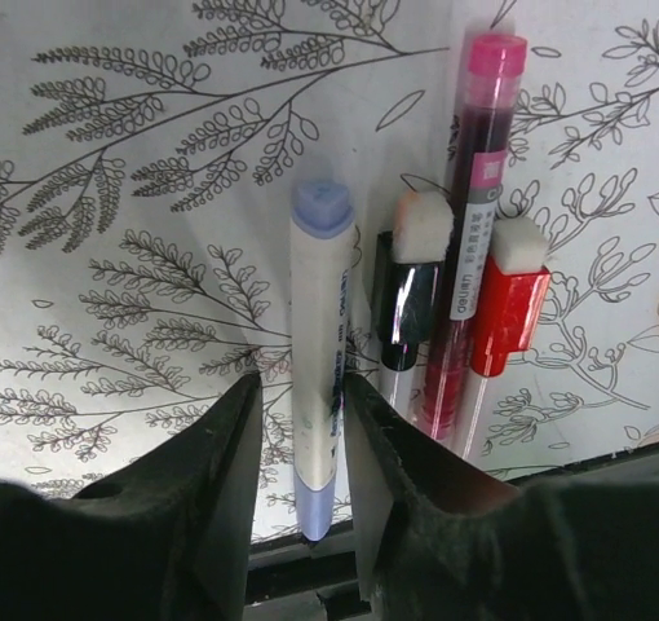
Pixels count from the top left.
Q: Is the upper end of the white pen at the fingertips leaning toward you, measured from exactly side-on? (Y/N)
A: Y
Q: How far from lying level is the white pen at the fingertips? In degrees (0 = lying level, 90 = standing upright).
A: 2 deg
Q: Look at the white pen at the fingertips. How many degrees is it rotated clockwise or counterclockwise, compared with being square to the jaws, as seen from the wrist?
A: clockwise by 1 deg
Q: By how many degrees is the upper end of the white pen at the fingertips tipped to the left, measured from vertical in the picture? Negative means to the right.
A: -1
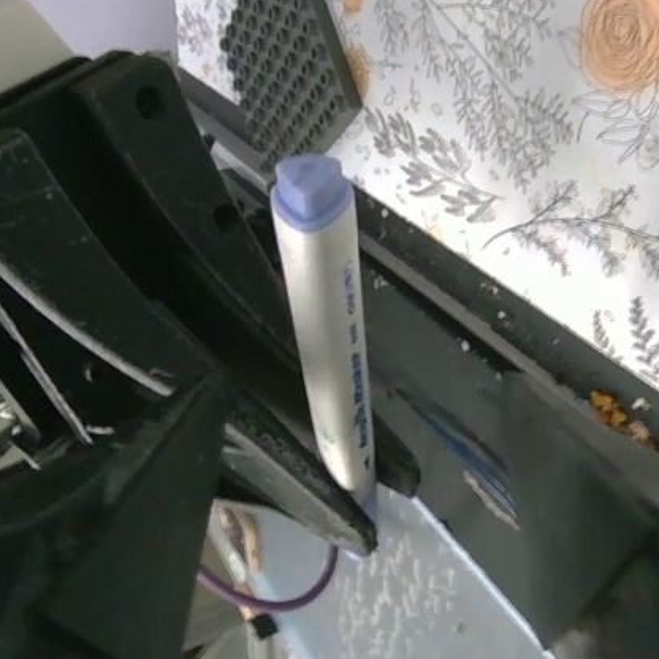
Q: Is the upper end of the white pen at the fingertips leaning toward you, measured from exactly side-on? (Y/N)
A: Y
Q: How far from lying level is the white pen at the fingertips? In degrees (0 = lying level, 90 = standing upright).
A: 13 deg
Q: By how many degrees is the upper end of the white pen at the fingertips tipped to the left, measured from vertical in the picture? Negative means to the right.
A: 7
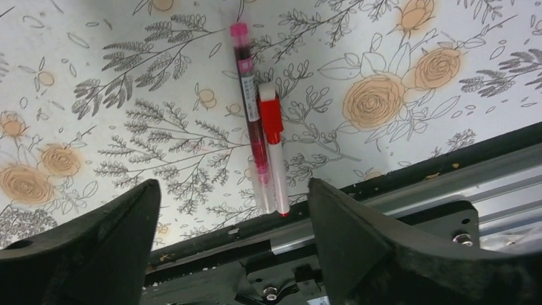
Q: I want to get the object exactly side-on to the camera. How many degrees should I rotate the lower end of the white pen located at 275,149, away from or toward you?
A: turn it toward me by 42 deg
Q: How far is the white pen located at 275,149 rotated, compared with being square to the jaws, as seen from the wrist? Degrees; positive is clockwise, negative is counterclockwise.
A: -10
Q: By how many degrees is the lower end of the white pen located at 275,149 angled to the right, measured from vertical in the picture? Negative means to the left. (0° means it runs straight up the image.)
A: 7
